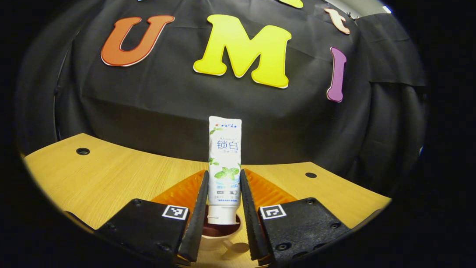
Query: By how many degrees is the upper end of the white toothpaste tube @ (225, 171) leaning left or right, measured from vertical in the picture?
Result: 4° right
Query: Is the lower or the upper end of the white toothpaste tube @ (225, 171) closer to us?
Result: The lower end
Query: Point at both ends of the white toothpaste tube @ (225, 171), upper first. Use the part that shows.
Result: (229, 116) and (221, 224)
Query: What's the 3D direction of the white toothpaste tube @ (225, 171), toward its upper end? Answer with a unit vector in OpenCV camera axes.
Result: x=0.01, y=-0.88, z=0.47
